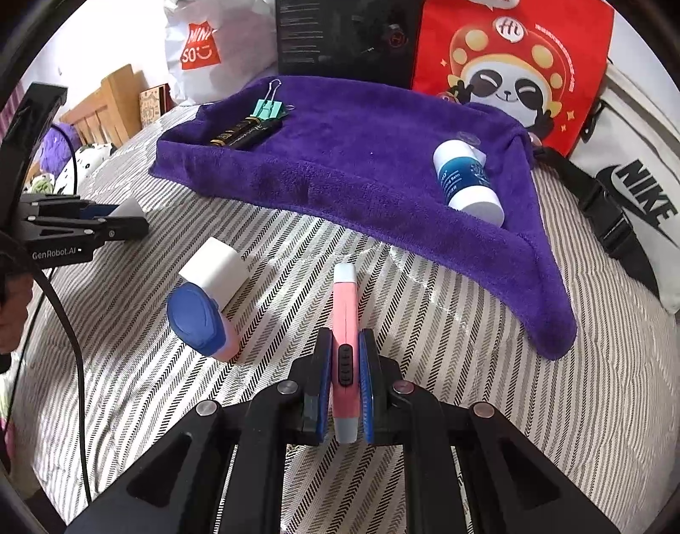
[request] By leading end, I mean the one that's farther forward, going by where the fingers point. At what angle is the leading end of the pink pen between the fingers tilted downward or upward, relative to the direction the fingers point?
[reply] Up by 45 degrees.
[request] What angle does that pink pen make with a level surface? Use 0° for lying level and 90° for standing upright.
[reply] 4 degrees.
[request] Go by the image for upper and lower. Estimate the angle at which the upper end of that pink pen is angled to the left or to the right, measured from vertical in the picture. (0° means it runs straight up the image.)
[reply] 0 degrees.
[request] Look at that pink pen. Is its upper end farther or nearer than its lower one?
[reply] Farther.
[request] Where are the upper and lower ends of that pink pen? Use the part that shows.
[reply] 345,263 and 345,443
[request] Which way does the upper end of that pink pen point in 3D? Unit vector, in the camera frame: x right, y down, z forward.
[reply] x=0.01, y=-0.86, z=0.52
